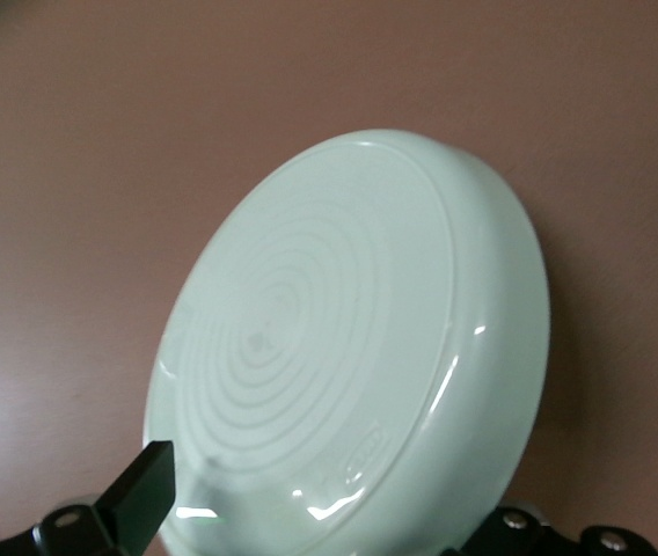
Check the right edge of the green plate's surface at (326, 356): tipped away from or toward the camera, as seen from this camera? toward
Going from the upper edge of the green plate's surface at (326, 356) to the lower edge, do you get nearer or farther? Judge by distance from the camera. nearer
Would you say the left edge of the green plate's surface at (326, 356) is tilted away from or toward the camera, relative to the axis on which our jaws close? away
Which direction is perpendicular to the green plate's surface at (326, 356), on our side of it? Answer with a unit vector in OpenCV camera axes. x=-0.67, y=-0.39, z=-0.63
